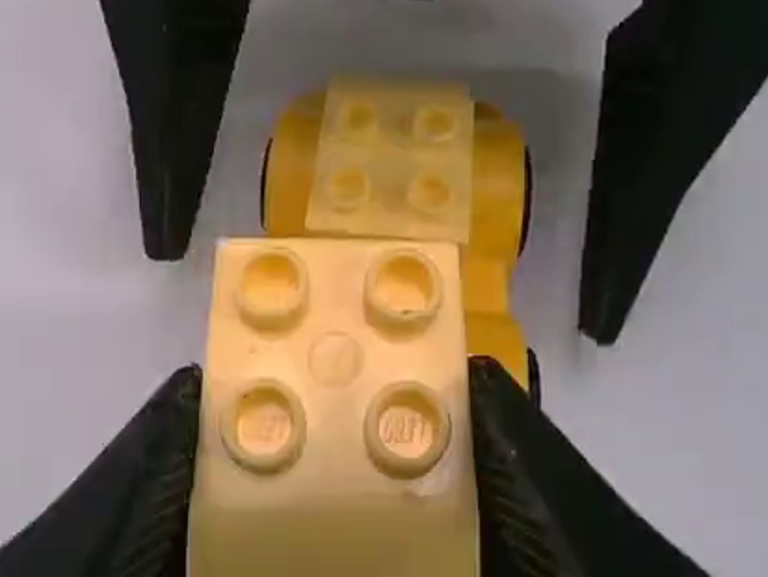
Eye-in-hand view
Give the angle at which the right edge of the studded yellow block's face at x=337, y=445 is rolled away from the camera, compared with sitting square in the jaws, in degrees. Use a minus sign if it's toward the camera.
-1
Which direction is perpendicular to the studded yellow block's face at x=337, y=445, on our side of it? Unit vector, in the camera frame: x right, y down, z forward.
(0.04, -0.26, -0.96)
